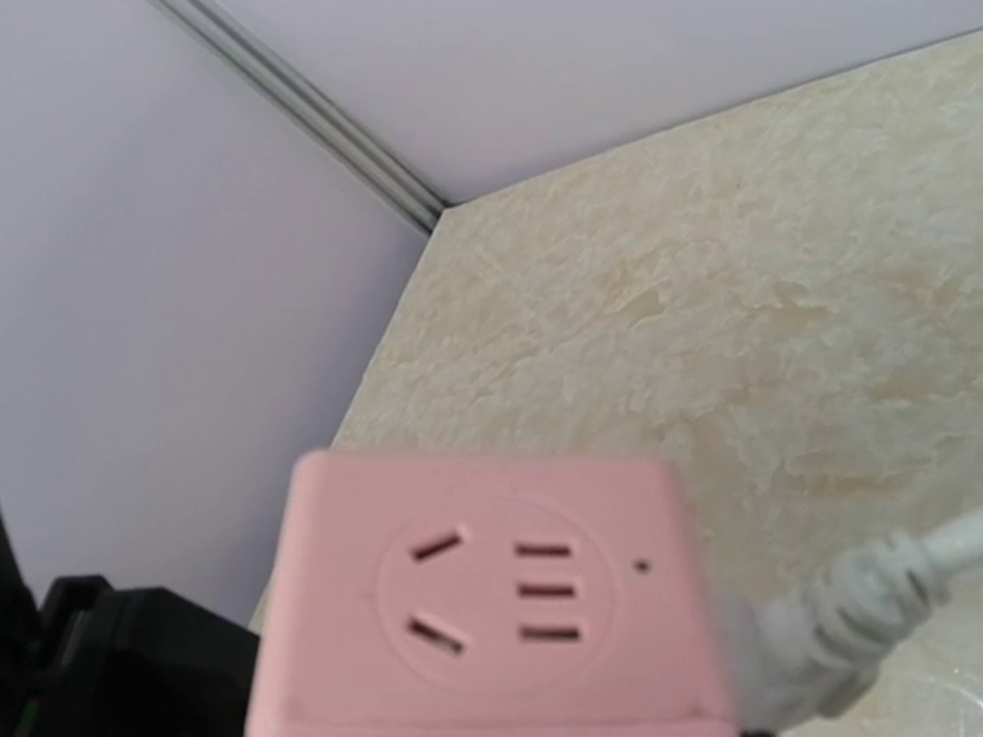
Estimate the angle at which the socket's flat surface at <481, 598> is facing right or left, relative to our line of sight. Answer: right by 4°
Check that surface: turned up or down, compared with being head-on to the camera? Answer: up
